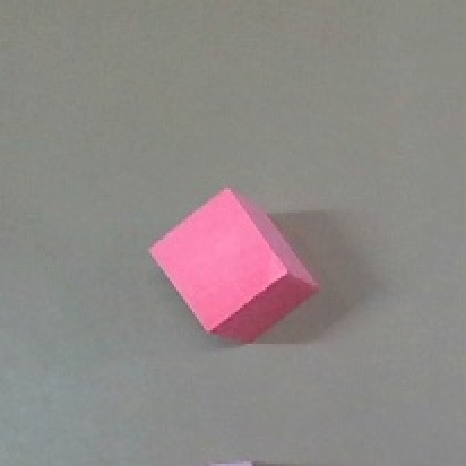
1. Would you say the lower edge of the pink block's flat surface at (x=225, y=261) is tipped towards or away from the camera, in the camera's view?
towards
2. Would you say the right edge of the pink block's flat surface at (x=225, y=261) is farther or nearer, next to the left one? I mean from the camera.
nearer
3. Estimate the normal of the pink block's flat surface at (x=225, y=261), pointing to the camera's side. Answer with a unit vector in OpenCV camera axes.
x=-0.43, y=-0.21, z=-0.88
